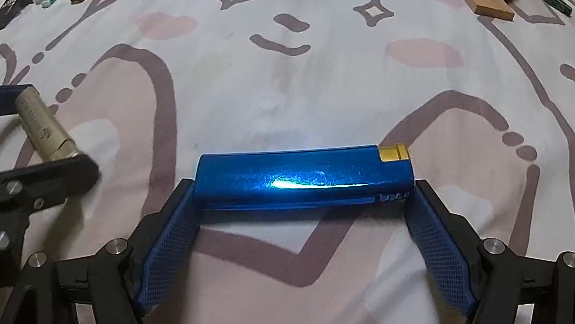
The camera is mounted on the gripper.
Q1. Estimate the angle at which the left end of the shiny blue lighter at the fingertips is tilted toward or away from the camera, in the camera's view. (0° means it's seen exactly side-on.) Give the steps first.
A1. Ends: left column 191, row 185; right column 413, row 167
Axis, right to left (right, down, forward): (-0.99, 0.08, 0.07)
Result: away by 2°

